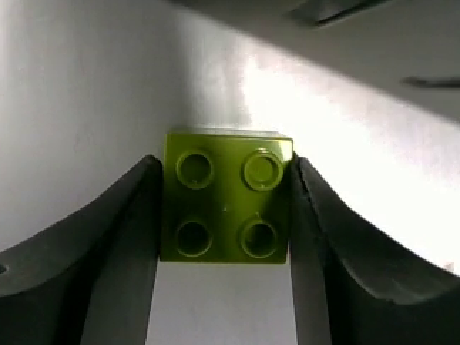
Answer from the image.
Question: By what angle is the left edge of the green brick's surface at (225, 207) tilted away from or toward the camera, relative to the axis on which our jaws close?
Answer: Toward by 5 degrees

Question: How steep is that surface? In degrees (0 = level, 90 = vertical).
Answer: 5 degrees

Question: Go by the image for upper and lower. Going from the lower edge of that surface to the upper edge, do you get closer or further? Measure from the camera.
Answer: Closer

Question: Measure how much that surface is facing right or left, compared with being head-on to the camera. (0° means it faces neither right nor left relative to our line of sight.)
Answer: Right by 2 degrees

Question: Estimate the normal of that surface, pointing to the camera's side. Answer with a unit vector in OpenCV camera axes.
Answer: x=0.04, y=0.10, z=-0.99

